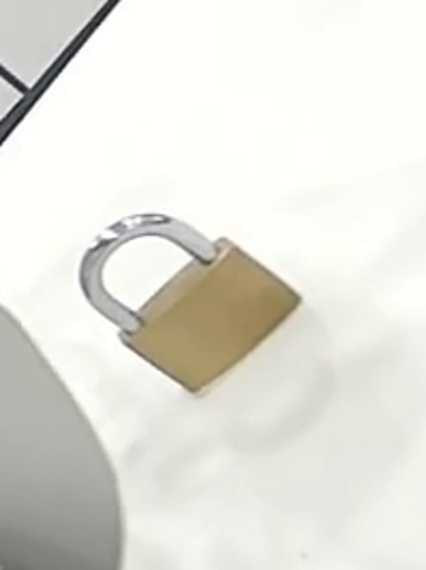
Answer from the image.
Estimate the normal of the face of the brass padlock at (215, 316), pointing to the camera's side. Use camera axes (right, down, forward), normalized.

x=0.29, y=0.45, z=-0.85

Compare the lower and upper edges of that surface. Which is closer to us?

the upper edge

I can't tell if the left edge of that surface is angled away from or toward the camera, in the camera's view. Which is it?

toward the camera

